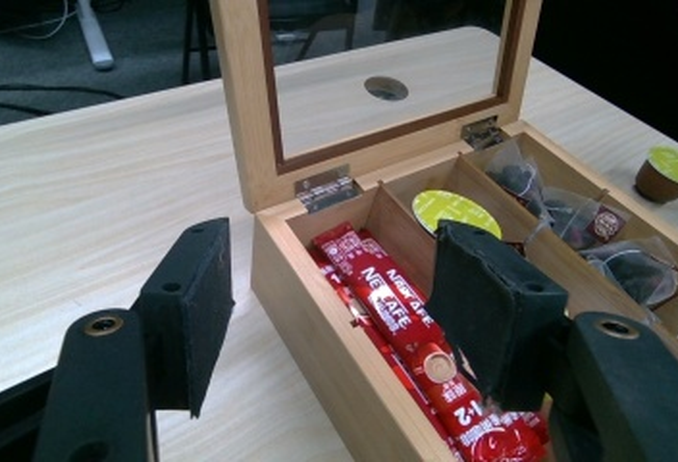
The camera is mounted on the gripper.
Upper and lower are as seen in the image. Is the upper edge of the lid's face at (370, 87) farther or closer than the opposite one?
Closer

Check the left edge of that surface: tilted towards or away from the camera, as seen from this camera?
Towards the camera

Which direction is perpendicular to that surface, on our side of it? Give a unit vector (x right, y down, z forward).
(0.59, 0.36, -0.72)

